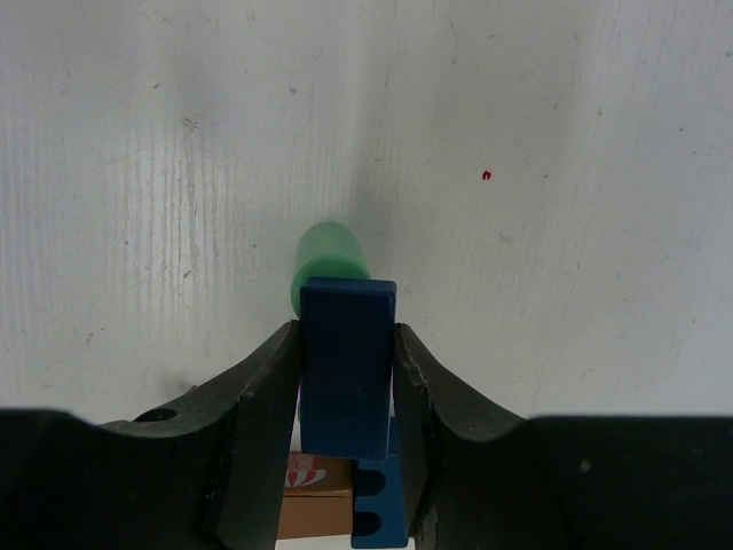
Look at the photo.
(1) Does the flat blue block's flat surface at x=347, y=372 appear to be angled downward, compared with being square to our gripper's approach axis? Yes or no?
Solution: no
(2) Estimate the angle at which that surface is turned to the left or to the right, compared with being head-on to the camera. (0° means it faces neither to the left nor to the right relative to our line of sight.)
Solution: left by 7 degrees
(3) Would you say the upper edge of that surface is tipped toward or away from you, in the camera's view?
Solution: toward
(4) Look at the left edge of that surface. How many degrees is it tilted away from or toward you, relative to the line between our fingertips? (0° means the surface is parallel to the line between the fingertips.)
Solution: away by 4 degrees
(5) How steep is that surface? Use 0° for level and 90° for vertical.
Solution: 10 degrees
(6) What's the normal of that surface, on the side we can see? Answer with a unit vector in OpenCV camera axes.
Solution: [-0.07, 0.26, -0.96]
